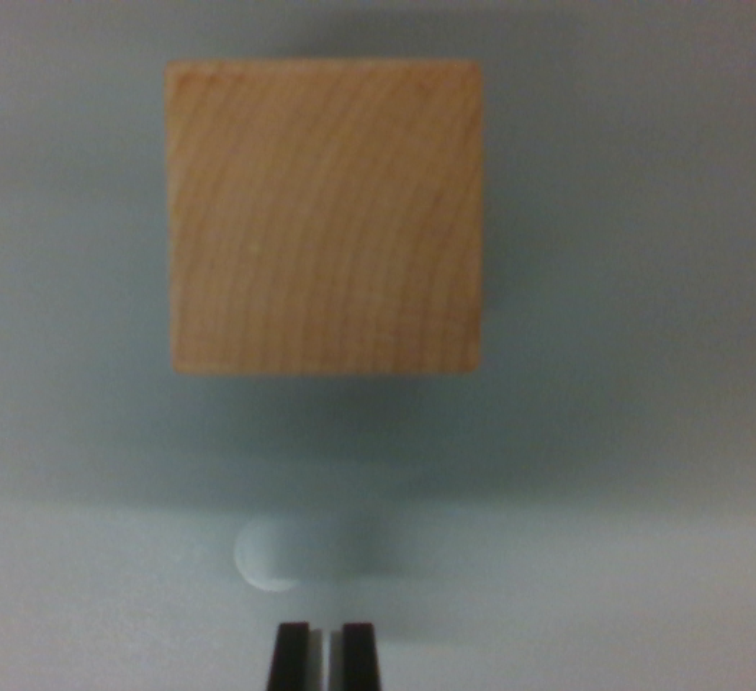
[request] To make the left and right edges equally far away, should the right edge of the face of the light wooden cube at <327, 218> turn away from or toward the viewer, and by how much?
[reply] 0°.
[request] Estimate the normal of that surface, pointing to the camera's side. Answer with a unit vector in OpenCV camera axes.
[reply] x=0.06, y=0.07, z=-1.00
